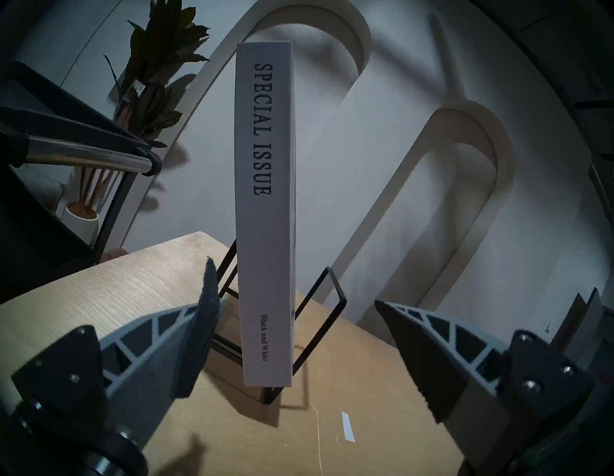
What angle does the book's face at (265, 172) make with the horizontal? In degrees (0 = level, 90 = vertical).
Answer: 89°.
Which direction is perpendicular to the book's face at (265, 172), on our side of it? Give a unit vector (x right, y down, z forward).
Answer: x=0.03, y=0.14, z=-0.99
